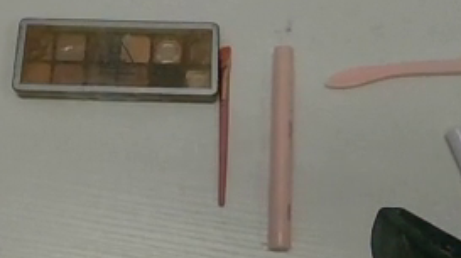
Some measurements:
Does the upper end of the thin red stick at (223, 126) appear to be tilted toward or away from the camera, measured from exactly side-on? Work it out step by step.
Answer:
Ends: upper (225, 46); lower (221, 206)
Axis, lower to upper (right, down, forward): [0.02, -0.95, 0.31]
Result: Away.
